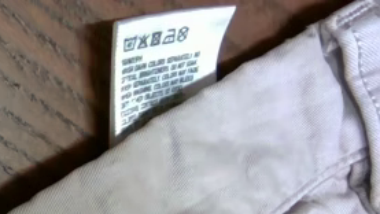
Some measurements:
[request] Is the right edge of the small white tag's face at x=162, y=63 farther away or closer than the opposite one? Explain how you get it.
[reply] Normal (right, down, forward): x=0.75, y=0.05, z=-0.66
Result: Farther away.
